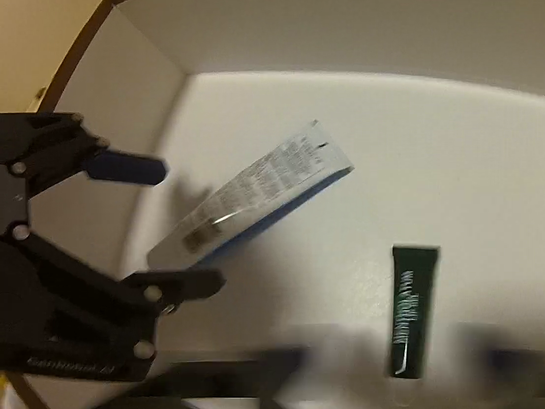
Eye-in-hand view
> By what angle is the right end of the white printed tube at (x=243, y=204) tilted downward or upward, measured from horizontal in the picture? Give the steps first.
Ends: right (x=338, y=142); left (x=153, y=272)
Result: 35° up.
